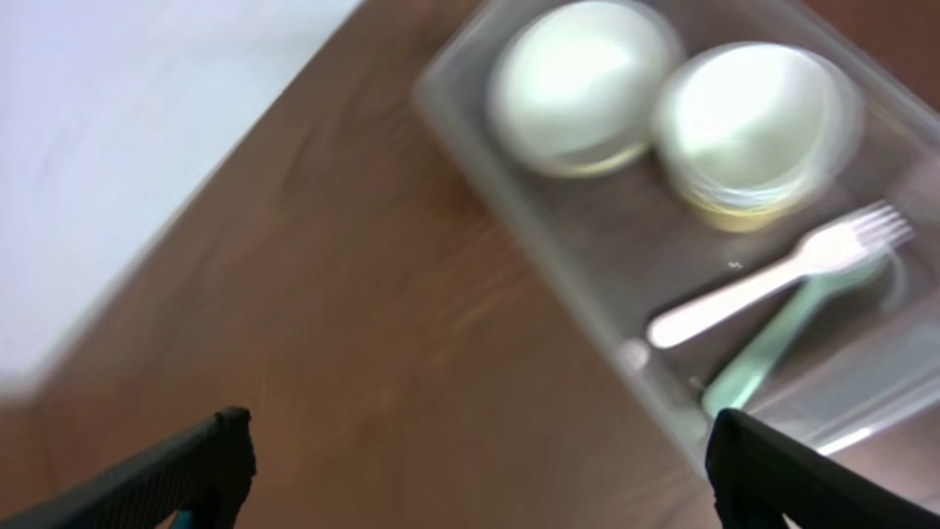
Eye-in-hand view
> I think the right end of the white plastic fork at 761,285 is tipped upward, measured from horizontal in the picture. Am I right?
yes
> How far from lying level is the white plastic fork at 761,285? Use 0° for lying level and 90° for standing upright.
1 degree
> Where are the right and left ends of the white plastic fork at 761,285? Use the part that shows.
901,215 and 649,341
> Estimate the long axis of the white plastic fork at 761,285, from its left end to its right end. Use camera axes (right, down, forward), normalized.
(0.80, -0.51, -0.32)
